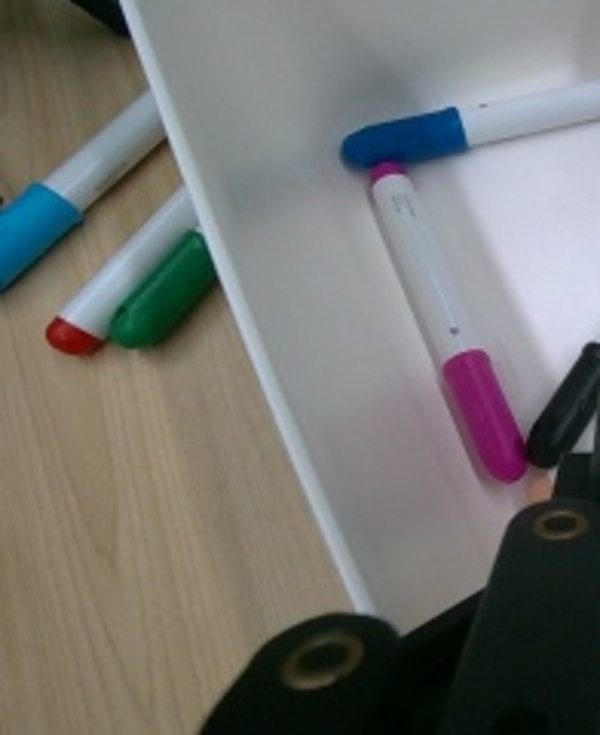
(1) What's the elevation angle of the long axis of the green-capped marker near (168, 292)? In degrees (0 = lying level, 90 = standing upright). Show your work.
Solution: Ends: lower (122, 346); upper (212, 241)
Axis, upper to lower (right, down, forward): [-0.55, 0.83, -0.09]
Up: [-0.37, -0.31, -0.88]
Result: 1°
